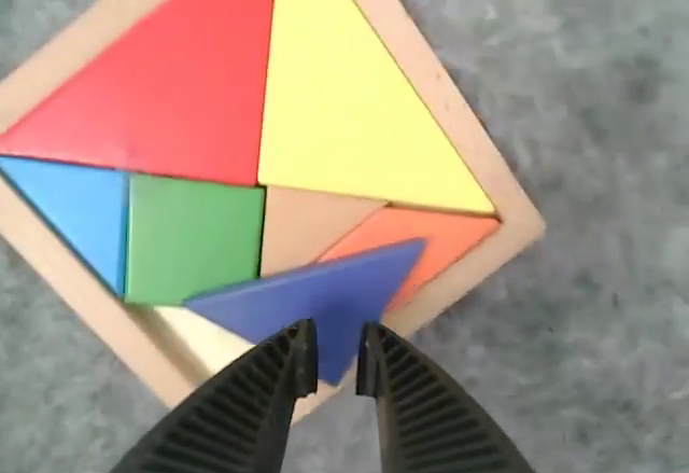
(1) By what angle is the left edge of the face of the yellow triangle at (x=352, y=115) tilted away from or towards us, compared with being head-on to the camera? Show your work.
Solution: Normal (right, down, forward): x=0.08, y=0.13, z=-0.99
Result: towards by 6 deg
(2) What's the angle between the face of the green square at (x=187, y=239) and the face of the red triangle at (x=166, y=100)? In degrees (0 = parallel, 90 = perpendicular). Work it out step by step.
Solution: Normal (right, down, forward): x=0.09, y=0.14, z=-0.99
Other normal: x=0.09, y=0.13, z=-0.99
Result: 1 deg
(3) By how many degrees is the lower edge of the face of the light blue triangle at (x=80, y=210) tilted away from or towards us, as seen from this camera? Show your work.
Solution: Normal (right, down, forward): x=0.09, y=0.16, z=-0.98
Result: away by 7 deg
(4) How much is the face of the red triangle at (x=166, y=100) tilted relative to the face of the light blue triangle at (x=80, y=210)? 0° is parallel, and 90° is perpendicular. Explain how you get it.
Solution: Normal (right, down, forward): x=0.09, y=0.13, z=-0.99
Other normal: x=0.09, y=0.16, z=-0.98
Result: 2 deg
